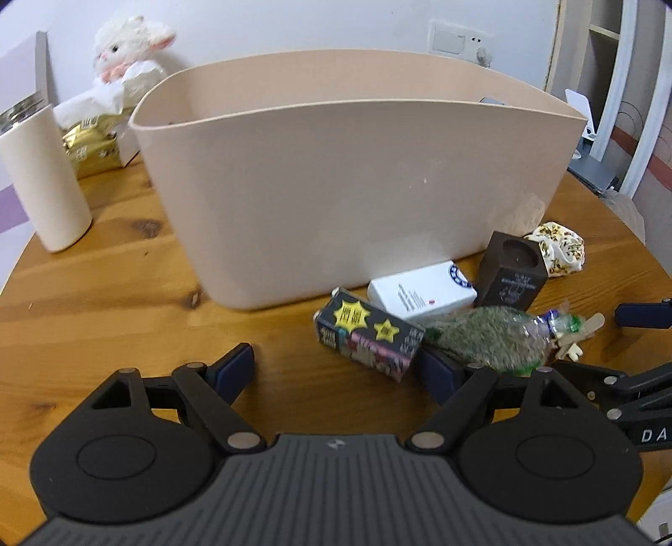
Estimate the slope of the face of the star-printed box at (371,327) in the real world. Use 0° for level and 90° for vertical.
1 deg
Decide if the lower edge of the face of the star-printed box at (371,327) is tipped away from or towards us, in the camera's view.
Towards
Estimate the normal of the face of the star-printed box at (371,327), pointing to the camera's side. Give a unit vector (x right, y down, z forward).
x=0.01, y=-0.68, z=-0.74
